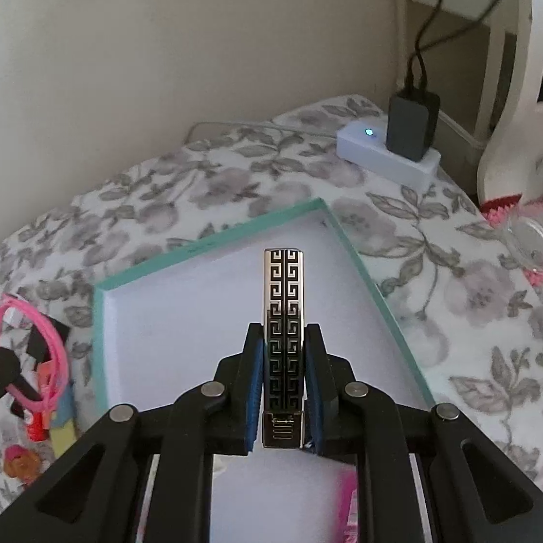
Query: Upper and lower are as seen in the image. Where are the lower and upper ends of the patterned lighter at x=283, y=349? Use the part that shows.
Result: x=281, y=448 and x=285, y=249
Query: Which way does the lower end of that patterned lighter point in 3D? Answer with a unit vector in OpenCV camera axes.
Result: (-0.03, 0.99, -0.14)
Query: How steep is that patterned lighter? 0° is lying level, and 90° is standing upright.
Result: 23 deg.
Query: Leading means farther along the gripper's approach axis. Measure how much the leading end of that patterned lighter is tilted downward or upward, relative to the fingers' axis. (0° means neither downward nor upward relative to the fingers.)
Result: 63 deg up.
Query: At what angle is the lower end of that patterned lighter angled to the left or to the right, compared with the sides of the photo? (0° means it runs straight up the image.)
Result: 1 deg left.
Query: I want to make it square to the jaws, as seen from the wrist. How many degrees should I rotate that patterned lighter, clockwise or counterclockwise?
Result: Turn it 1 deg CCW.
